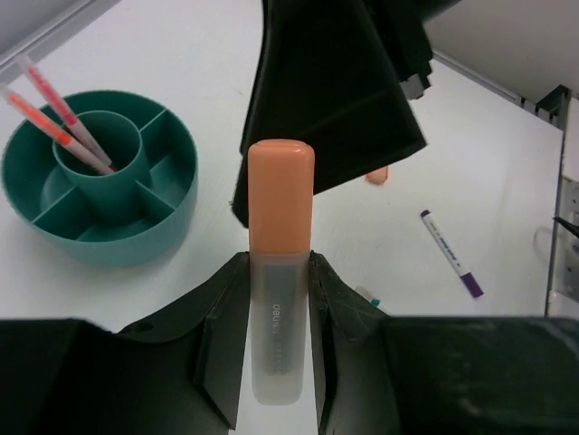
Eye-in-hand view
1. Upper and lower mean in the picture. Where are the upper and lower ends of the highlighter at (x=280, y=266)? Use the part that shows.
(x=283, y=139) and (x=277, y=404)
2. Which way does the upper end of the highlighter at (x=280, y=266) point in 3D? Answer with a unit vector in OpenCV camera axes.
x=0.03, y=-0.95, z=-0.32
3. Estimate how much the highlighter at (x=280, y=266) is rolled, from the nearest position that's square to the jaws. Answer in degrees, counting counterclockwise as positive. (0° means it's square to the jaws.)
-3
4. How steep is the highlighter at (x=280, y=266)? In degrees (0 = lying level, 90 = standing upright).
43°.
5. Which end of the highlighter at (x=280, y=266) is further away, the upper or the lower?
Lower.
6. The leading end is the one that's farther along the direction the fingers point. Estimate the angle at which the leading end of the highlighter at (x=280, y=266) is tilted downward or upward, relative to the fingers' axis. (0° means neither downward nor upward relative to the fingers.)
59° up.
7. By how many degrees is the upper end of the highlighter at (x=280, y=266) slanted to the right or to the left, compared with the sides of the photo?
1° right.
